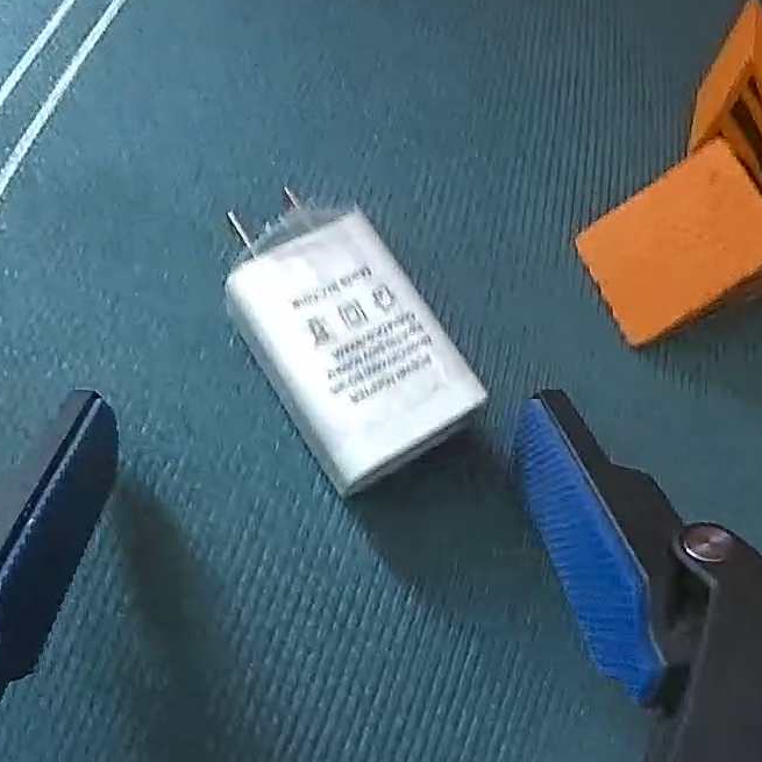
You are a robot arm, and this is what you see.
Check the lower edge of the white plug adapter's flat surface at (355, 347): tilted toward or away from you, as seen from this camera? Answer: Toward me
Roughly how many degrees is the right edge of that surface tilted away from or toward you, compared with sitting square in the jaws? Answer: Away from me by 2 degrees
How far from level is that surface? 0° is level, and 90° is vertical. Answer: 2 degrees
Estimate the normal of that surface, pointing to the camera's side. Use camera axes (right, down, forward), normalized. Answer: [0.12, -0.31, -0.94]
